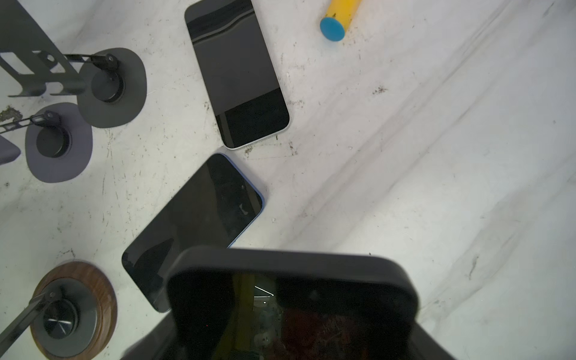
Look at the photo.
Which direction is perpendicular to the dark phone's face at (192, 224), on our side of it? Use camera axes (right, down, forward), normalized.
(-0.09, -0.02, -1.00)
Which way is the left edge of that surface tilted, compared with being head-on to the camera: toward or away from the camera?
away
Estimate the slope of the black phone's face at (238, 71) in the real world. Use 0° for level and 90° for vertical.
1°
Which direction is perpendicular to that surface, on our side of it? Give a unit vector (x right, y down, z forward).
(-0.06, -0.04, -1.00)
